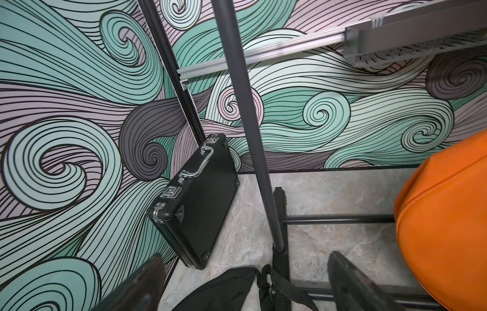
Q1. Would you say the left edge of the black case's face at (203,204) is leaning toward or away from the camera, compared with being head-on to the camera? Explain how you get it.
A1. Normal (right, down, forward): [0.93, 0.02, -0.36]
Result: toward the camera

